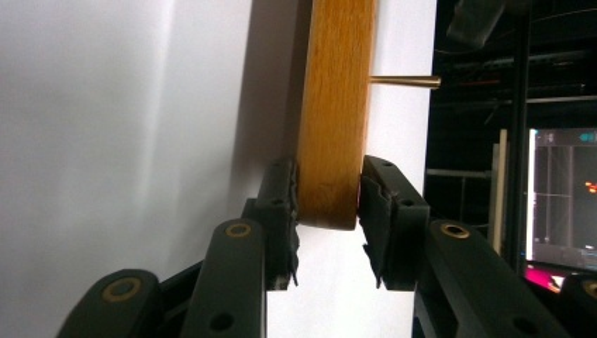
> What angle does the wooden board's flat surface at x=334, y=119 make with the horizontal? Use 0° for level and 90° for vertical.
56°
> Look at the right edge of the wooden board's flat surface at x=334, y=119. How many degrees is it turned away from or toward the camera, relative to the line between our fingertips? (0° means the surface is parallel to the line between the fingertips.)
away by 1°
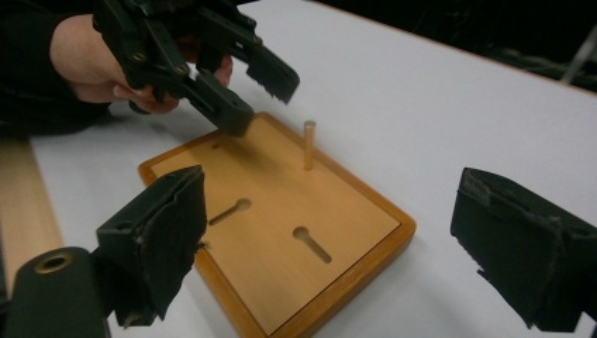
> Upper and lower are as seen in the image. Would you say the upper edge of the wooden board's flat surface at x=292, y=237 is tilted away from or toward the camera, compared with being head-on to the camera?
away
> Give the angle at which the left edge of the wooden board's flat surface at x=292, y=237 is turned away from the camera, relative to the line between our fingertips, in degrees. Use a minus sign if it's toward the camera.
1
